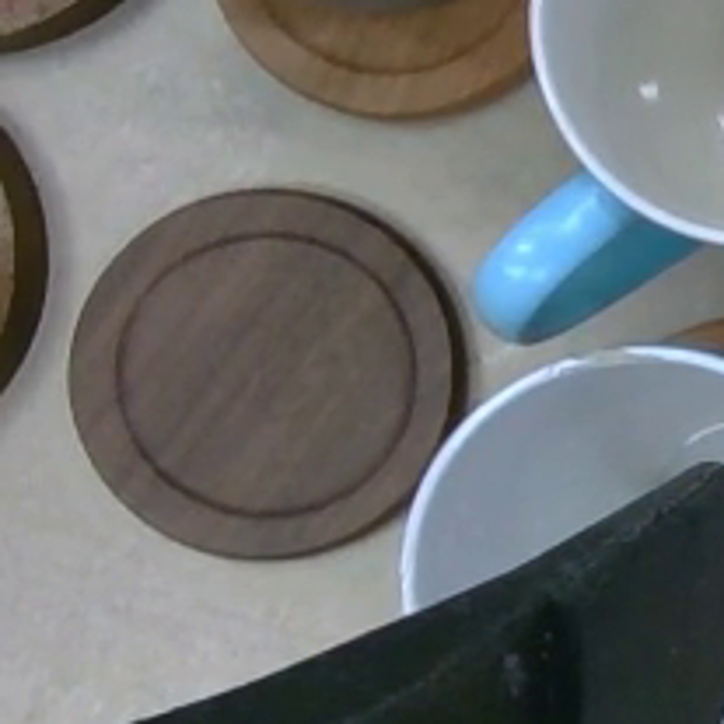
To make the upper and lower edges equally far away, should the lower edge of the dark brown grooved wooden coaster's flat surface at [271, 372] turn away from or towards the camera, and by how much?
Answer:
turn it 1 degree away from the camera
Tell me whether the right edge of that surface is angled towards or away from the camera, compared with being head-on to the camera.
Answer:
towards
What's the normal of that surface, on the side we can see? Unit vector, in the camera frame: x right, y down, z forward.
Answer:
[-0.40, -0.01, -0.92]
